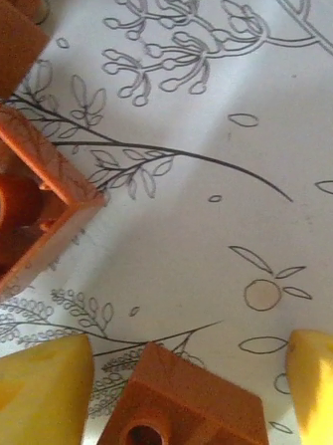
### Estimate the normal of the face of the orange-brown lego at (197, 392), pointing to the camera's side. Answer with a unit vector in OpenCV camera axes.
[0.44, -0.89, -0.08]

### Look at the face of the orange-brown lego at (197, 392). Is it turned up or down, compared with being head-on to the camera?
Up

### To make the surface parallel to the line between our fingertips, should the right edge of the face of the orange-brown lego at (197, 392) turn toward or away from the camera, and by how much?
Turn it toward the camera by 27 degrees

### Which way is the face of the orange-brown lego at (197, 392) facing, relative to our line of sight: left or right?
Right

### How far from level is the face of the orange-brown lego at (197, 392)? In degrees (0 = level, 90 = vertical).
86 degrees

